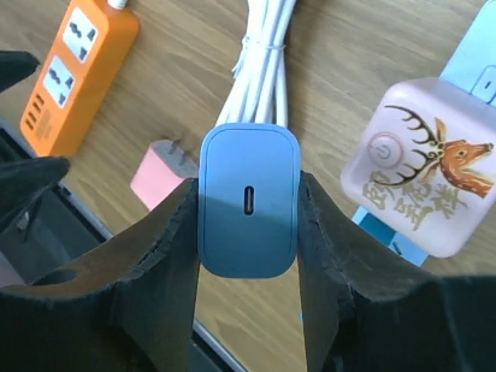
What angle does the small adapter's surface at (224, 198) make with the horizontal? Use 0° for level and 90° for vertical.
37°
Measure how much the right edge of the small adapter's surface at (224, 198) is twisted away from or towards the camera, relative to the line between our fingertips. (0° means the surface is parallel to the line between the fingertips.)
3° away
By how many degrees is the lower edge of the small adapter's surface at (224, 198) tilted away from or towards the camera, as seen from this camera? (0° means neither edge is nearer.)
6° away
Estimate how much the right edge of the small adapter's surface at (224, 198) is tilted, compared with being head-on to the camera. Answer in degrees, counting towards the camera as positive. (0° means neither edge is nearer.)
3
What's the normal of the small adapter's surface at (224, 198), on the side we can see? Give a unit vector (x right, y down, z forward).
(0.00, 0.08, -1.00)
